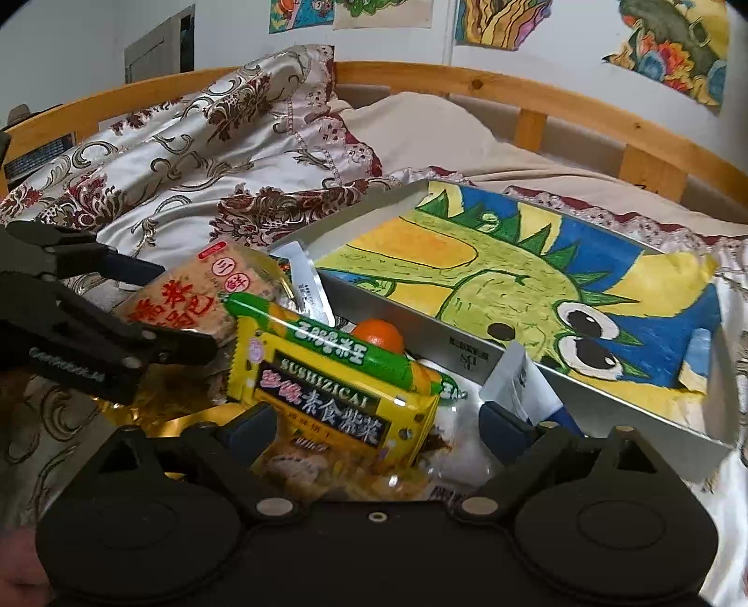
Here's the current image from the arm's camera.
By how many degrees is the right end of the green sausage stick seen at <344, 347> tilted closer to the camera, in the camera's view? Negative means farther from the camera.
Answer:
11
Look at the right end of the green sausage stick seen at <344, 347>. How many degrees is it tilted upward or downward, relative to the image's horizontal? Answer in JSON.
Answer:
{"direction": "down", "degrees": 23}
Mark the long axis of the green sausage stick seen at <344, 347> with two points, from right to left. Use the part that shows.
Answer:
<463, 397> and <226, 295>
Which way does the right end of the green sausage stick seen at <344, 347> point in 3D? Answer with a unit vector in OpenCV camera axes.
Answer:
(0.92, 0.37, -0.14)
